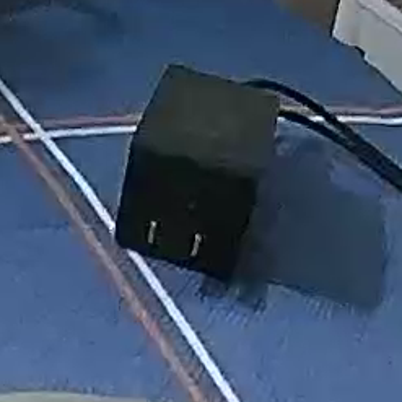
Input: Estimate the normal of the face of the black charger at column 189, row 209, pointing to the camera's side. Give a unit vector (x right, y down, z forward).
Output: [-0.13, 0.48, -0.87]
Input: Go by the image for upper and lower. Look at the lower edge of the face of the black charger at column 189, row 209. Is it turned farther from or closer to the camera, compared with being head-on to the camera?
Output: Farther from the camera.
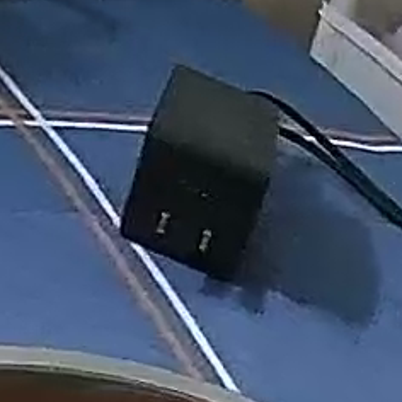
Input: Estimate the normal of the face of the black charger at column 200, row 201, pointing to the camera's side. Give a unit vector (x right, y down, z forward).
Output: [-0.08, 0.40, -0.91]
